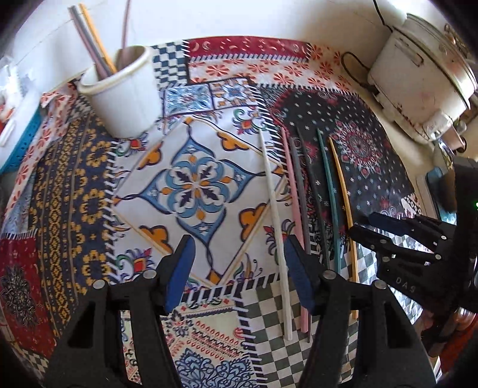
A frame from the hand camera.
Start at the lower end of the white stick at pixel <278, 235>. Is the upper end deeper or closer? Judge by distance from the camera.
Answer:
deeper
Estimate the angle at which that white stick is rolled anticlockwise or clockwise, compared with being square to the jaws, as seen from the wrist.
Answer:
anticlockwise by 7°
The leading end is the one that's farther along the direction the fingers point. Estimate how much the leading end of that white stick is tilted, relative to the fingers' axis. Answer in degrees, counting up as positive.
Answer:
53
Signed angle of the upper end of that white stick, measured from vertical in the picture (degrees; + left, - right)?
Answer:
8
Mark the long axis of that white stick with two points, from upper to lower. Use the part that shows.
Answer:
<260, 130> and <288, 340>
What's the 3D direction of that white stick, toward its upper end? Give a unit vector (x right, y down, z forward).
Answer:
[-0.09, -0.93, 0.36]
